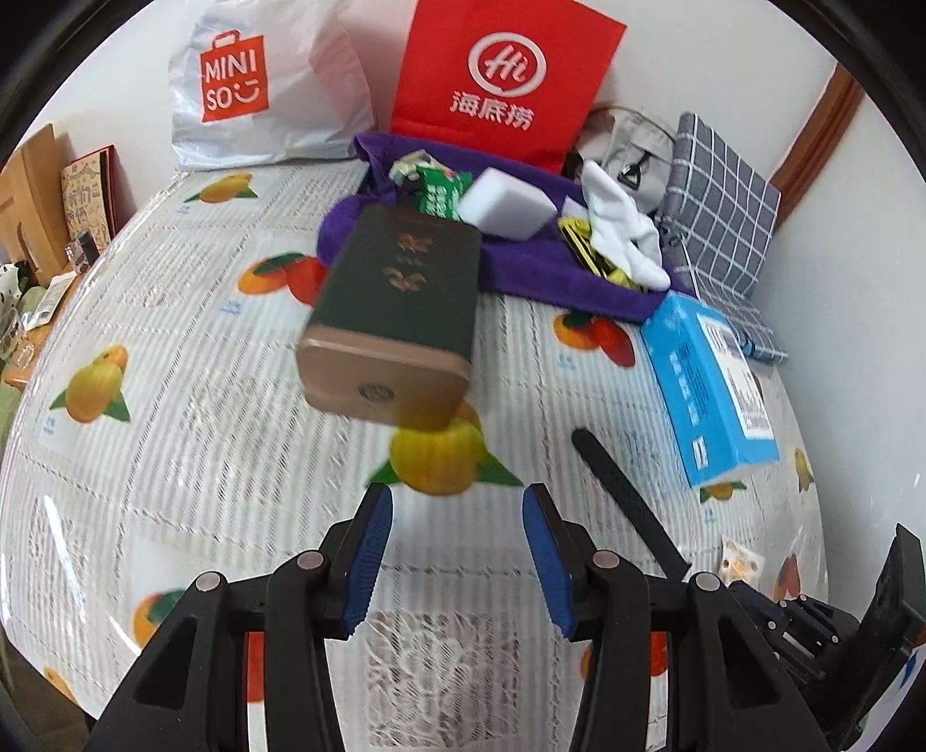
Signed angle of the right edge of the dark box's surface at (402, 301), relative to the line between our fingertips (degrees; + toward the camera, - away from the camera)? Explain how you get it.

Normal (right, down, forward): [0.26, -0.52, -0.81]
Line between the fingertips: [1.00, 0.01, 0.03]
Result: -13

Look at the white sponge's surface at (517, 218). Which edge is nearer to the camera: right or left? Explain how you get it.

Normal (right, down, forward): [0.43, 0.83, -0.35]
Result: The left edge.

